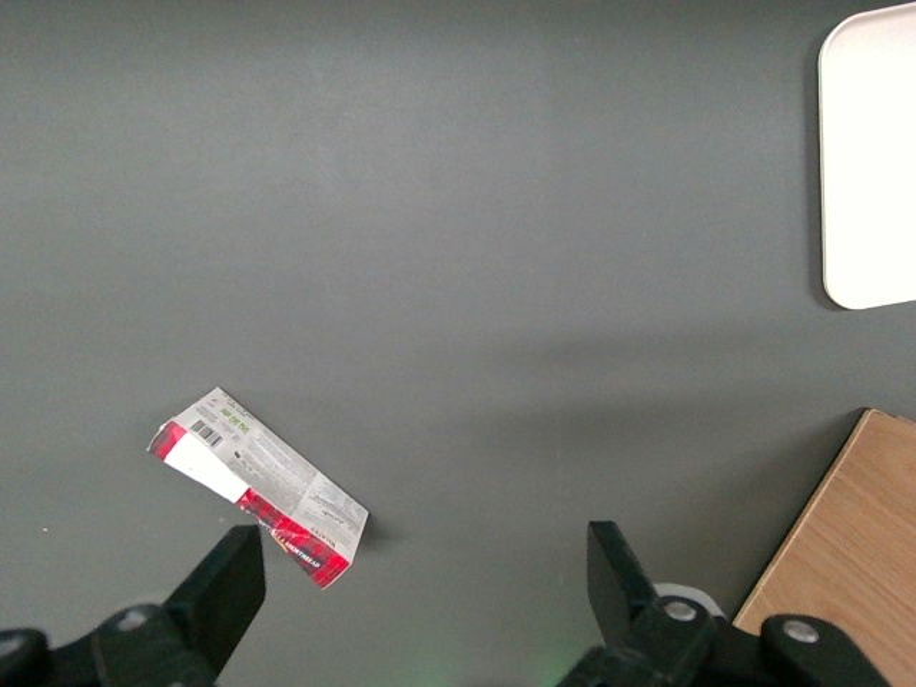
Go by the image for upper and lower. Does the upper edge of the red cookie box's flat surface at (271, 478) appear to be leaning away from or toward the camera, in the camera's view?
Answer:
away
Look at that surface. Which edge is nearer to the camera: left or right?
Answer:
left
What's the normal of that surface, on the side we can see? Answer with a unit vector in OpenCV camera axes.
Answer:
x=0.69, y=-0.70, z=-0.18
